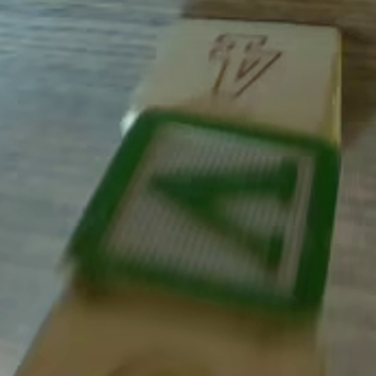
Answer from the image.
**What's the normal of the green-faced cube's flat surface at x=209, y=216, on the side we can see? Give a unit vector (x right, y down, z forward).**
[-0.09, -0.70, -0.71]

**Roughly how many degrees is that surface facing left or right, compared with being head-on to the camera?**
left by 6°

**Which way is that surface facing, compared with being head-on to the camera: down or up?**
up

